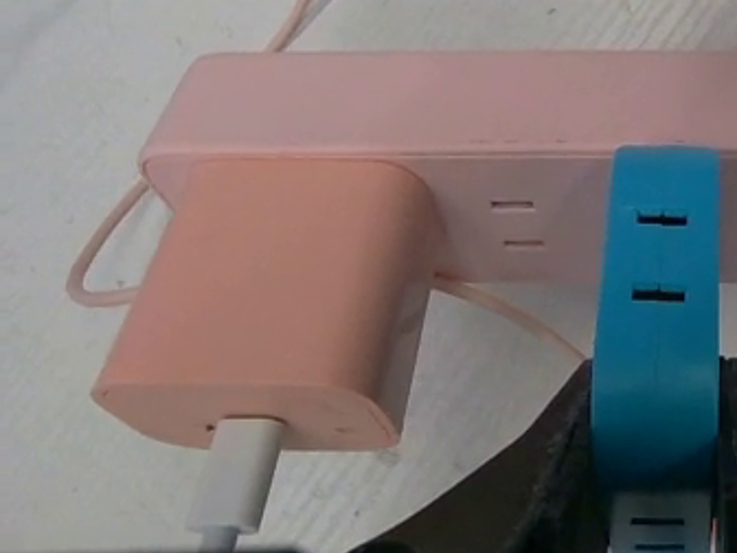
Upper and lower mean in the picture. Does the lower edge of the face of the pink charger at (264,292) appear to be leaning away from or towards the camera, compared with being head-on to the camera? towards the camera
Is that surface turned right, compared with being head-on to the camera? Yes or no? no
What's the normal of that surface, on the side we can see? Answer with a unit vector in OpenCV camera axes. x=-0.27, y=-0.52, z=-0.81
